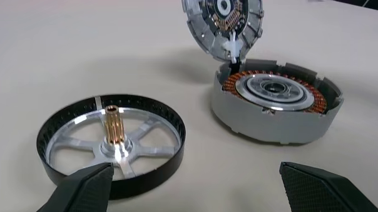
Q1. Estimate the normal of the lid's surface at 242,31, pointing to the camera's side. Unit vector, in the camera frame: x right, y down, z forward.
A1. x=0.52, y=-0.19, z=-0.83

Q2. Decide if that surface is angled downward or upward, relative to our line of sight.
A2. Up.

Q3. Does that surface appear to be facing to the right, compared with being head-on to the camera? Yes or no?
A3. Yes.

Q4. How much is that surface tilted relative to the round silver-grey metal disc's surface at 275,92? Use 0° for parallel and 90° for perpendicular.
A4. 52 deg.

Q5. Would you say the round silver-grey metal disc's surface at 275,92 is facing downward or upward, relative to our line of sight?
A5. Up.

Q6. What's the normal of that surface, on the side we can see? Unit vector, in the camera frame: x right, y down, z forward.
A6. x=0.05, y=-0.85, z=-0.52

